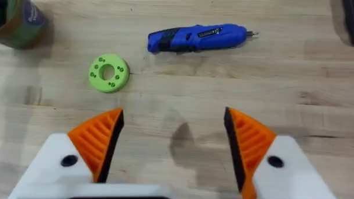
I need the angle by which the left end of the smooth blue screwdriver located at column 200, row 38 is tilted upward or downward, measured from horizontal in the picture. 5 degrees down
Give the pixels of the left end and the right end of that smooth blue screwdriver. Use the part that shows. column 147, row 42 and column 257, row 33
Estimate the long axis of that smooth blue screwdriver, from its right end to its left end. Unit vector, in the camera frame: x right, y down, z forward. x=-0.99, y=0.04, z=0.14
